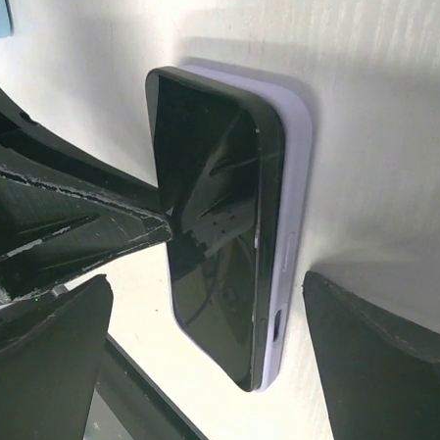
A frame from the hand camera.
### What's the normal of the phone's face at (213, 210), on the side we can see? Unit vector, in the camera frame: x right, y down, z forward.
[-0.73, 0.37, -0.57]

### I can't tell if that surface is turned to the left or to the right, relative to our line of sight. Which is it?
left

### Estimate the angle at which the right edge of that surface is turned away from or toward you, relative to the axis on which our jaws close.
toward by 48°

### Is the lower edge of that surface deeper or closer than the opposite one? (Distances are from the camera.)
deeper

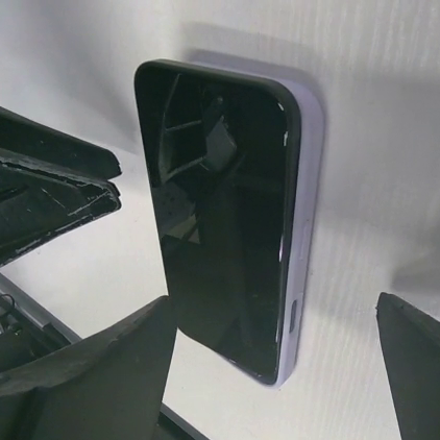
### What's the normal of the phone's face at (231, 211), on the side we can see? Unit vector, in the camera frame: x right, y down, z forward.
[-0.63, 0.40, -0.66]

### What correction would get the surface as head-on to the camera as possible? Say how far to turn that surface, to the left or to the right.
turn it right by 42°

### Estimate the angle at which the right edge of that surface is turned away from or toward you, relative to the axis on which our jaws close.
toward by 32°

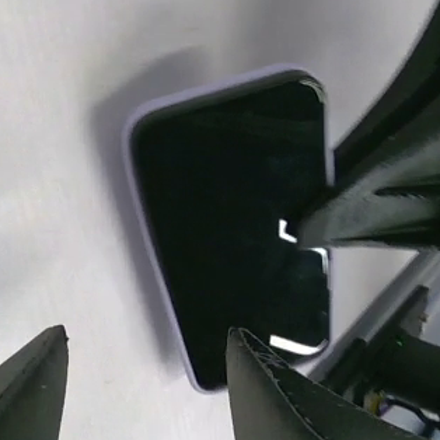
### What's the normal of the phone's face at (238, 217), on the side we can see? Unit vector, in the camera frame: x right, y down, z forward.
[0.31, 0.46, -0.83]

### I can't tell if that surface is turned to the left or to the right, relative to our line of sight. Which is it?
right

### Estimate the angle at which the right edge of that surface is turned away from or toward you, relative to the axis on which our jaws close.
away by 12°

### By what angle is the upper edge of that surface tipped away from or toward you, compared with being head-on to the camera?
toward by 29°

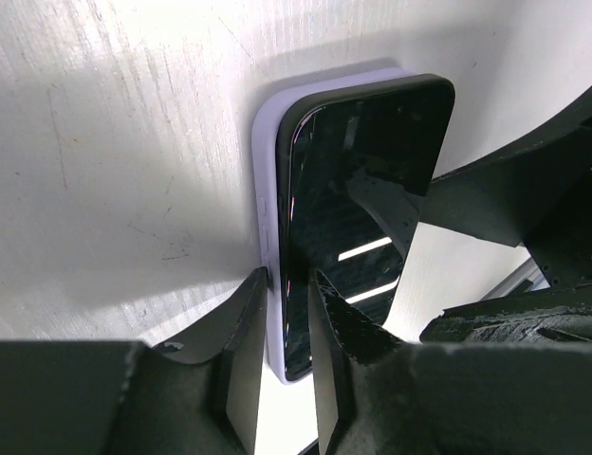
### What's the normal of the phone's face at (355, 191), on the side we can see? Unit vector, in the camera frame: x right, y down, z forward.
[0.51, 0.54, -0.66]

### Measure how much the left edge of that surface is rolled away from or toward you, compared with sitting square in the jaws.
toward by 30°

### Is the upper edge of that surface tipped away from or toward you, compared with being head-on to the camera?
toward

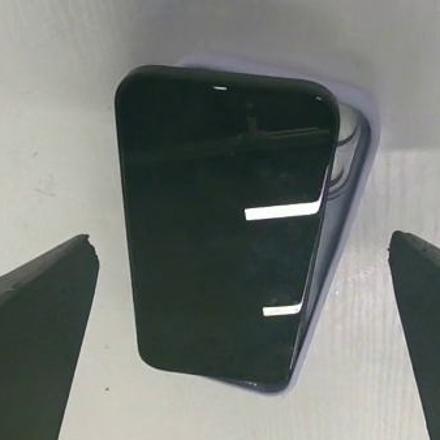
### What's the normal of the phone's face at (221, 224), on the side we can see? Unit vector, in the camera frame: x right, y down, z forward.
[-0.21, 0.58, -0.79]

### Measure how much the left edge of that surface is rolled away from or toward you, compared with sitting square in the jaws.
away by 9°

